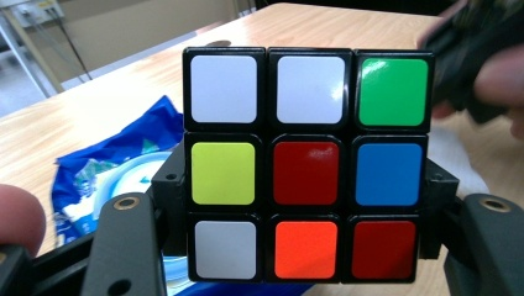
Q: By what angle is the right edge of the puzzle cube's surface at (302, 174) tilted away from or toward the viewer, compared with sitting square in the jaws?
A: 3 deg toward the viewer
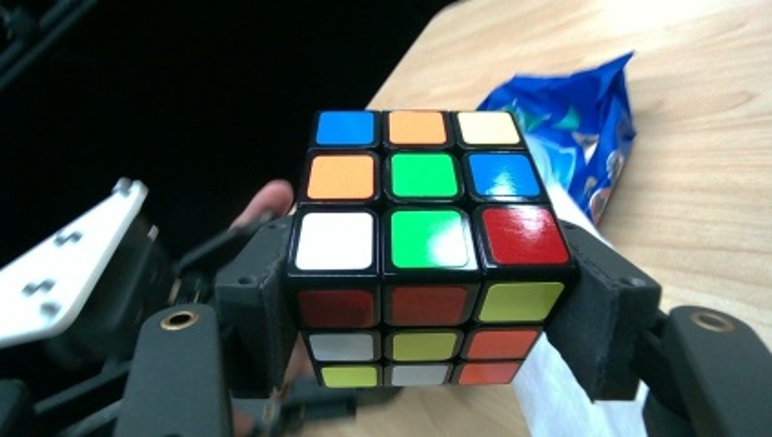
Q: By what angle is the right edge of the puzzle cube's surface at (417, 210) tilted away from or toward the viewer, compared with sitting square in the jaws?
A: 0 deg
